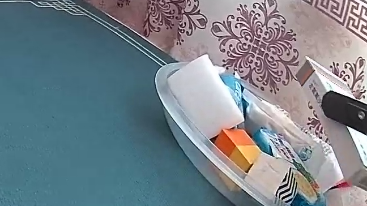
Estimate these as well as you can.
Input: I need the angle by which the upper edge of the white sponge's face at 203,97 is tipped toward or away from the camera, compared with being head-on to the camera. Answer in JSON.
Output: {"direction": "away", "degrees": 6}
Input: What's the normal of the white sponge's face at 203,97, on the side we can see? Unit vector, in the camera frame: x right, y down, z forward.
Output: (-0.05, -0.09, -0.99)
